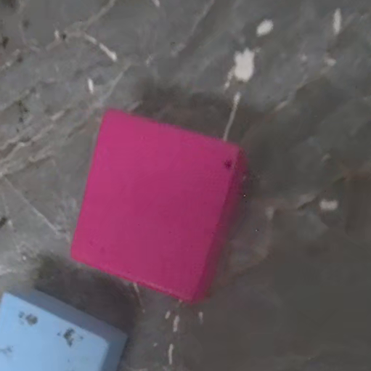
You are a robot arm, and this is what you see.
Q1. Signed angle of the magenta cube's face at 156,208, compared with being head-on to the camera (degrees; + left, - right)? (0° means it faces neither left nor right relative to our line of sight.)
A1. 17

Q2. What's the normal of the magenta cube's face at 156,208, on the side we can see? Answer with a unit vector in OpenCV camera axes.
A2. x=-0.23, y=-0.18, z=-0.96

